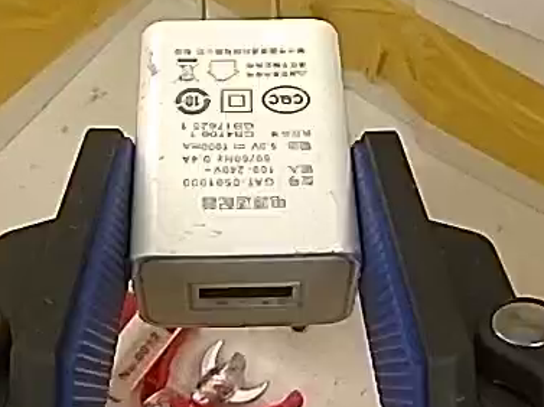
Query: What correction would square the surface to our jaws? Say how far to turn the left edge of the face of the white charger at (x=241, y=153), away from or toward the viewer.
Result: turn it 2° toward the viewer
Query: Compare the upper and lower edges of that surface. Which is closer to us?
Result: lower
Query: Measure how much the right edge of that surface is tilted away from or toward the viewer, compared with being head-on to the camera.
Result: 2° toward
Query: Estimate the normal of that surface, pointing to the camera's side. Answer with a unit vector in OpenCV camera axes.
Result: x=-0.01, y=-0.50, z=-0.87
